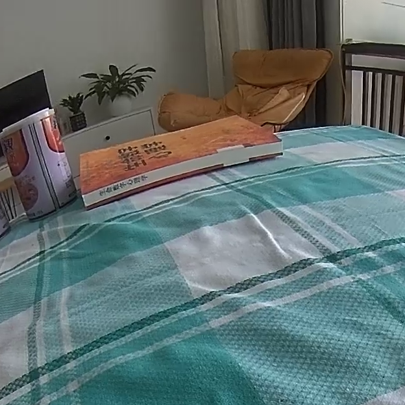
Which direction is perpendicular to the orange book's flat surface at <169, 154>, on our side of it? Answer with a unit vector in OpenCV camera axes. (-0.15, -0.89, -0.44)
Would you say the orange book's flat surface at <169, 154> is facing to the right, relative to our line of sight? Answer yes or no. no
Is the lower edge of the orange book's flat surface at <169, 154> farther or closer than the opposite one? closer
